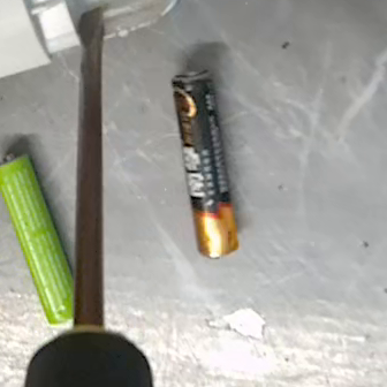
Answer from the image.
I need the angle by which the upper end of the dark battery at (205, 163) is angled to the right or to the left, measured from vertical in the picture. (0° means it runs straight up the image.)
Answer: 9 deg left
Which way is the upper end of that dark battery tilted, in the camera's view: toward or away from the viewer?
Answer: toward
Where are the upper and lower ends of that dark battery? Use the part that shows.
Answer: (190, 71) and (219, 257)
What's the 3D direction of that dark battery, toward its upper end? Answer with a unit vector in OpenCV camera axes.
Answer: [-0.16, -0.96, -0.24]
